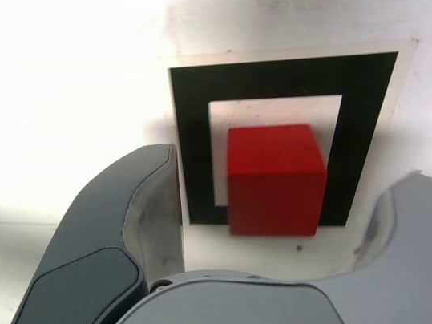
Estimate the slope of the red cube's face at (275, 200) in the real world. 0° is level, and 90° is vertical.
4°
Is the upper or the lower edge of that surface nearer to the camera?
upper
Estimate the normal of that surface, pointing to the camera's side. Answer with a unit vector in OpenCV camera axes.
x=-0.04, y=0.53, z=-0.85
